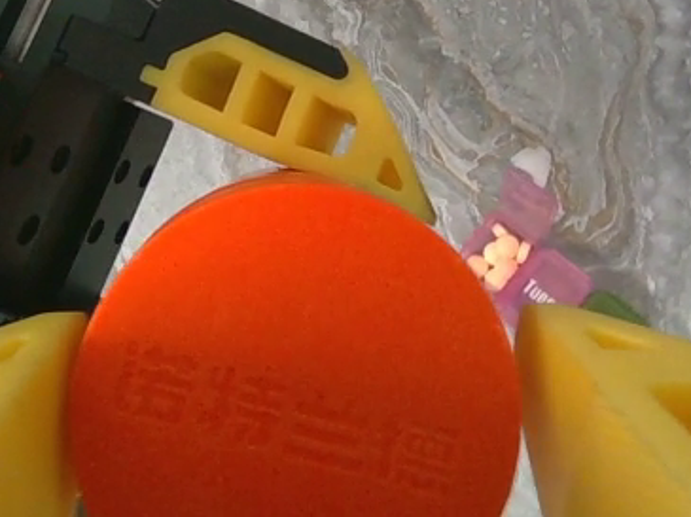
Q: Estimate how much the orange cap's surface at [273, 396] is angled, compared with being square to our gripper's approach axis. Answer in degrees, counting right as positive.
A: 4
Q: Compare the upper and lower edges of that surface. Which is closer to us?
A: upper
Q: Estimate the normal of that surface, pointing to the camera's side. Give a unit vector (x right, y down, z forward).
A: x=0.11, y=0.09, z=-0.99
